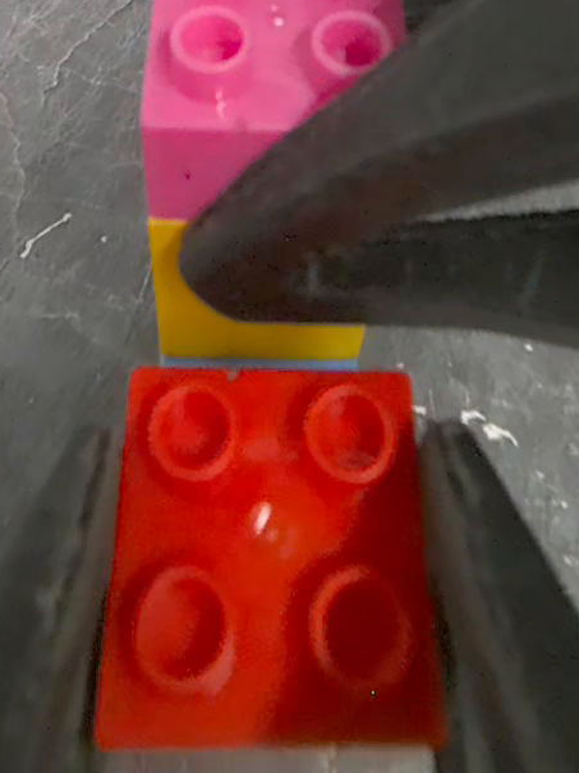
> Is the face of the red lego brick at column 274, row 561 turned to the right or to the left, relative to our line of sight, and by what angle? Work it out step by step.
Normal (right, down, forward): (0.05, -0.26, -0.96)
Result: Right by 2°
